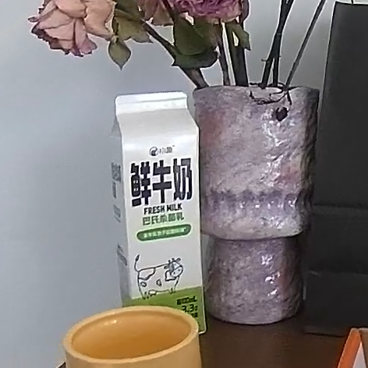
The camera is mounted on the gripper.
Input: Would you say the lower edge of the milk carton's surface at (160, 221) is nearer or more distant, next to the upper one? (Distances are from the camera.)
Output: More distant.
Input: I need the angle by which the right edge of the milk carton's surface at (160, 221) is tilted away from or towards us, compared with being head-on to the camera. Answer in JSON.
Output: {"direction": "away", "degrees": 14}
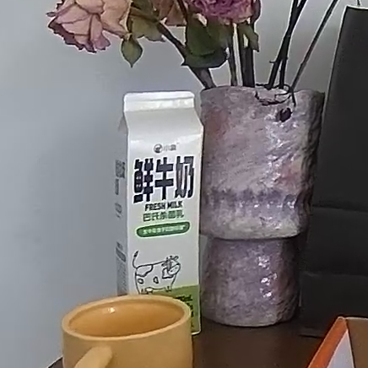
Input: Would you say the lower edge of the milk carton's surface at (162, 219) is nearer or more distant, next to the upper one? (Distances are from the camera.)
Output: More distant.
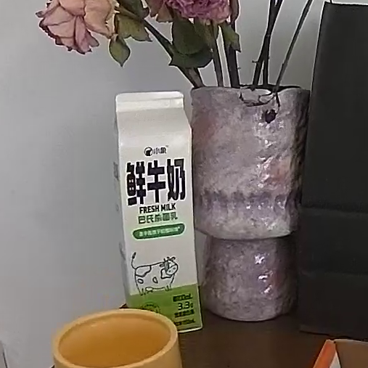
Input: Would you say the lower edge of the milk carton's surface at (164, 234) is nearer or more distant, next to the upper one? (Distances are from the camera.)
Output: More distant.
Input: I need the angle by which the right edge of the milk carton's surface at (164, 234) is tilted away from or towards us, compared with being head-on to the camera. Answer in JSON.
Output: {"direction": "away", "degrees": 11}
